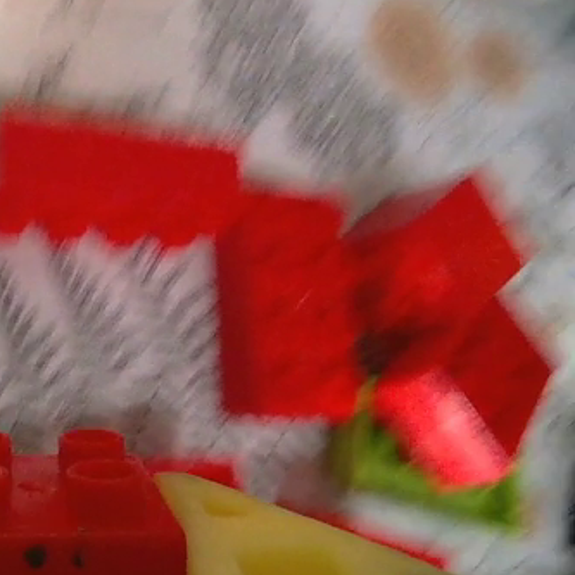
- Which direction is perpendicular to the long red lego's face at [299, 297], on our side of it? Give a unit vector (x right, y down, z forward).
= x=0.57, y=-0.16, z=-0.81
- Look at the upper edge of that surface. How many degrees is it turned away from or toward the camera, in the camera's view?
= 10 degrees away
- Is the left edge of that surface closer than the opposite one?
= yes
